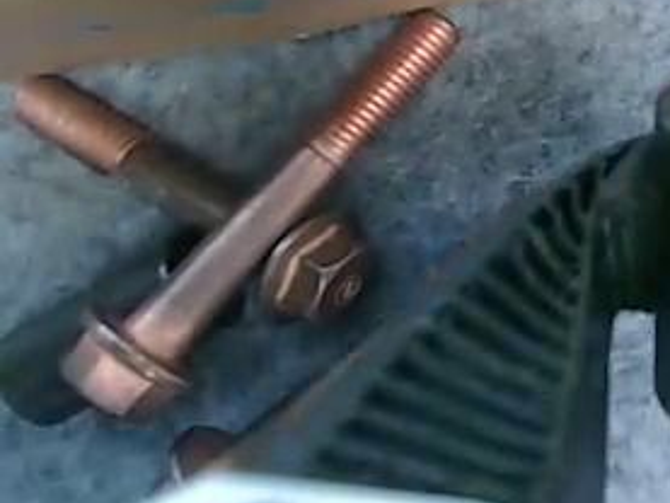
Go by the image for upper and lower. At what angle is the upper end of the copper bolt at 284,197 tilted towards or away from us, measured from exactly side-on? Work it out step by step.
Ends: upper 445,19; lower 97,407
Axis, lower to upper (right, down, forward): [0.62, -0.78, 0.06]
Result: 4° away from us
